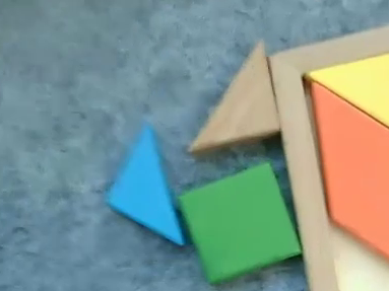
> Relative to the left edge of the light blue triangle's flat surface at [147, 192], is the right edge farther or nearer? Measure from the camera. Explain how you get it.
Normal (right, down, forward): x=-0.15, y=-0.22, z=-0.96
Result: Nearer.
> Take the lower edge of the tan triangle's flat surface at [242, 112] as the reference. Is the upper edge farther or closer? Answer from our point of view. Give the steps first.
Normal (right, down, forward): x=-0.16, y=-0.23, z=-0.96
Result: Farther.
